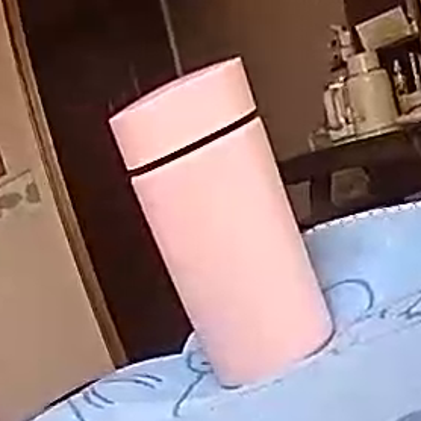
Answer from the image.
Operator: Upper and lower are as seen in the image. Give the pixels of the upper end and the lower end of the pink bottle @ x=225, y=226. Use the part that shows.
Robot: x=176, y=79 and x=281, y=373
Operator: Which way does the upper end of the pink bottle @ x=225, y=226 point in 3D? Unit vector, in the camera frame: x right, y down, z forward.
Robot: (-0.38, -0.90, -0.20)
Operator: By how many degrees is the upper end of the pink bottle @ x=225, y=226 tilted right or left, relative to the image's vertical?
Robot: 20° left.
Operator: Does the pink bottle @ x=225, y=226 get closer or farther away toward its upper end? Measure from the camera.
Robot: Closer.
